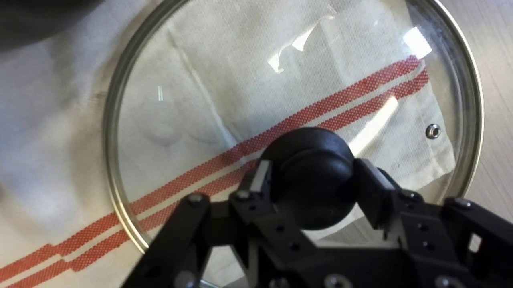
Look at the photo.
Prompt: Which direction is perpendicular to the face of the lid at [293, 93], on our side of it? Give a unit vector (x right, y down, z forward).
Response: (0.06, 0.27, -0.96)

